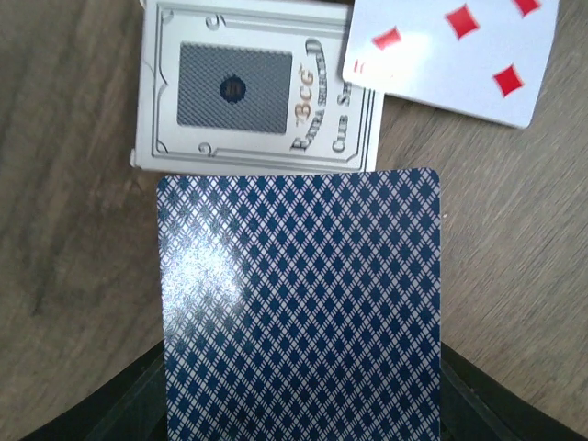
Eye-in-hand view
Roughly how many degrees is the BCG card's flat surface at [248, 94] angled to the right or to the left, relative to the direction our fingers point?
to the right by 1°
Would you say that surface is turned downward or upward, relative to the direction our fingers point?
upward
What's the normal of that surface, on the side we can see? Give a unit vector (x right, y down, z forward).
x=0.00, y=0.14, z=-0.99
